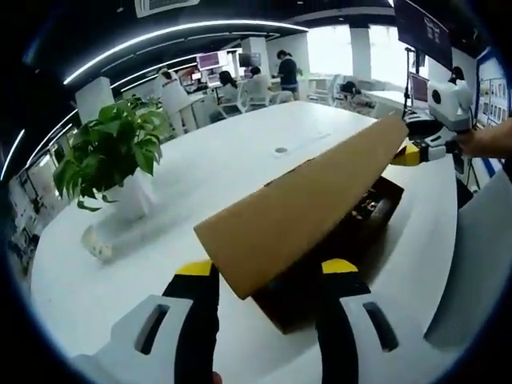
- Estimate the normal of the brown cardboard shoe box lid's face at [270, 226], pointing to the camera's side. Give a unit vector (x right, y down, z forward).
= x=-0.10, y=-0.60, z=-0.80
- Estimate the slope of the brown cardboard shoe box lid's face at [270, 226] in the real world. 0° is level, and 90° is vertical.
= 12 degrees
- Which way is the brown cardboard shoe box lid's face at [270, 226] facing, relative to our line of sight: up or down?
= up
